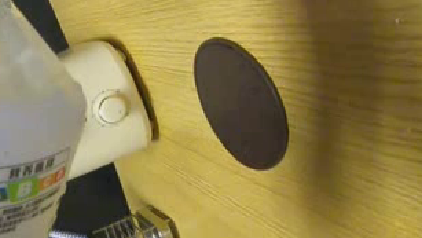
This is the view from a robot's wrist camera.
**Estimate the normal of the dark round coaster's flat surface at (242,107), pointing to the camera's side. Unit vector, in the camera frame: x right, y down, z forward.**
[-0.81, 0.35, -0.47]

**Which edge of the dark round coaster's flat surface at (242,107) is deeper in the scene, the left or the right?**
Left

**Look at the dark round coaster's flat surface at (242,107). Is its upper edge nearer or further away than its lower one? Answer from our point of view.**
Nearer

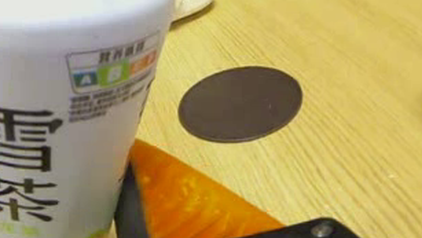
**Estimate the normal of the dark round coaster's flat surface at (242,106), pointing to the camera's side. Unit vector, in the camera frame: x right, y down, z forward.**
[-0.15, -0.69, -0.71]

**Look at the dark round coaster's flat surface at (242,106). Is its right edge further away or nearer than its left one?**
Nearer

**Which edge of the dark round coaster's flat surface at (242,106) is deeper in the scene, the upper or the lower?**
Upper

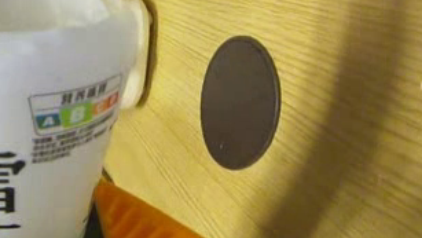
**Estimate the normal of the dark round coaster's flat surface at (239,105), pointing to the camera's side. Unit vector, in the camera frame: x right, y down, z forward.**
[-0.85, -0.05, -0.53]

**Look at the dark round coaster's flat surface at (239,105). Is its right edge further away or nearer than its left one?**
Nearer

